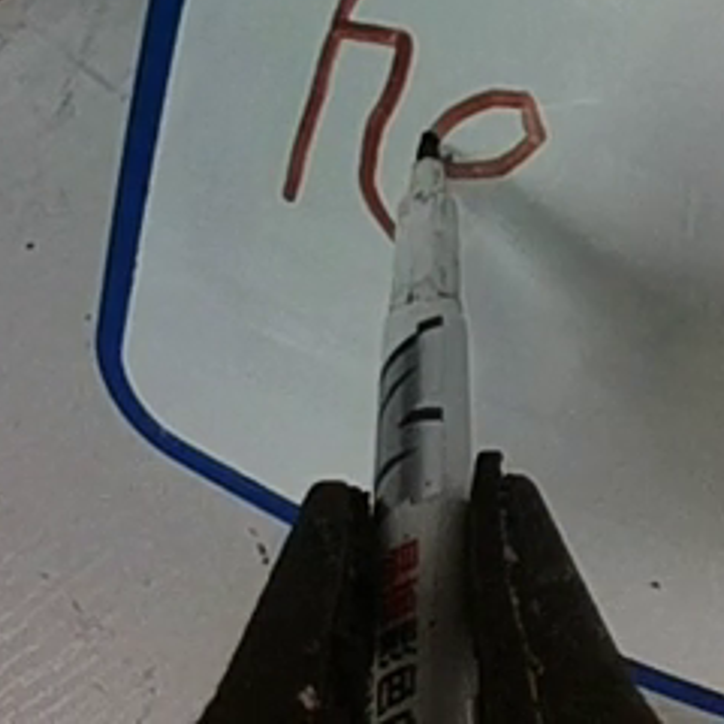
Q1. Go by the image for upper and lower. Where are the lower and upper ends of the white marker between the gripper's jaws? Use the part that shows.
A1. (415,723) and (432,134)

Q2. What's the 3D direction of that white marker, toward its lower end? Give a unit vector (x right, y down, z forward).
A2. x=-0.07, y=0.69, z=-0.72

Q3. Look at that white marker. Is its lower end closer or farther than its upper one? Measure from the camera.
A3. Closer

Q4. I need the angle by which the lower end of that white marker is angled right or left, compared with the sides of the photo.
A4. Left by 2°

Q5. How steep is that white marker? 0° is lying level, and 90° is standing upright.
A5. 27°

